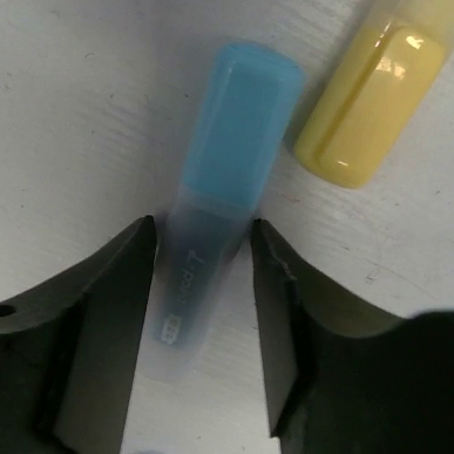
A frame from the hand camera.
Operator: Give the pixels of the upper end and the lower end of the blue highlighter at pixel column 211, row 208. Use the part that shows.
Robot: column 264, row 47 and column 156, row 376
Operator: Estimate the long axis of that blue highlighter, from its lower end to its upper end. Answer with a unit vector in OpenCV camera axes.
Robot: x=0.29, y=-0.83, z=-0.48
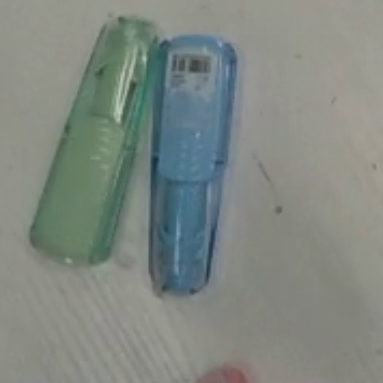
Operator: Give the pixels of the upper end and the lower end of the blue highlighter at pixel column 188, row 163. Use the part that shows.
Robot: column 202, row 35 and column 174, row 294
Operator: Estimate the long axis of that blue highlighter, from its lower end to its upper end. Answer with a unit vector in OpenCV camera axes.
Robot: x=0.11, y=-0.99, z=0.00
